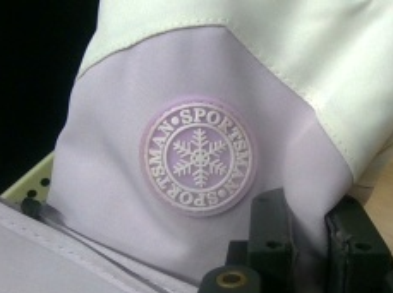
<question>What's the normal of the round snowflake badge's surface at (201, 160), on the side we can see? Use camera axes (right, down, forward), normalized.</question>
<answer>(-0.18, 0.06, -0.98)</answer>
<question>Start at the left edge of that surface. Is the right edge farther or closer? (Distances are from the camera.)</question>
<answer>Closer</answer>
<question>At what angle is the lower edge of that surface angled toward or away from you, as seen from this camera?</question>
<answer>5 degrees away from me</answer>
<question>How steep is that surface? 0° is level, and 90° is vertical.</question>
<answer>52 degrees</answer>
